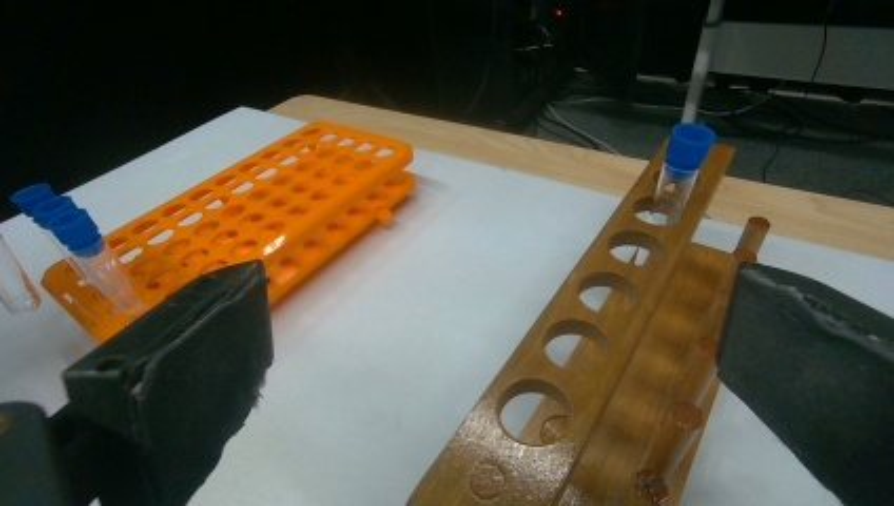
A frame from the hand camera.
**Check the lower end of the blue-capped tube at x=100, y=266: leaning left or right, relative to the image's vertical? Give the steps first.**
Ends: lower x=135, y=315; upper x=62, y=213
Result: right

